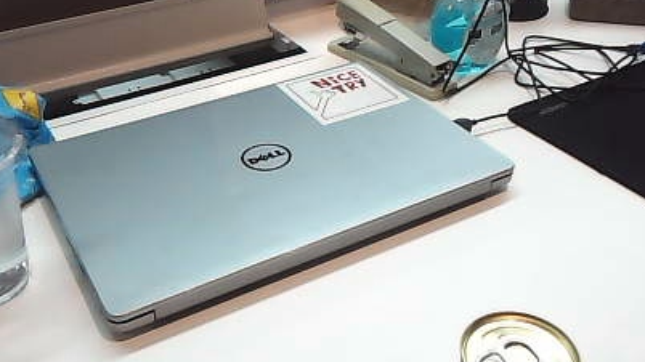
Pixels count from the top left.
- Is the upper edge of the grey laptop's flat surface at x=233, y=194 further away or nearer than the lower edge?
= Further away.
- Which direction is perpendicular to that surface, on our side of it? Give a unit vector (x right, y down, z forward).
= [-0.01, -0.82, -0.57]
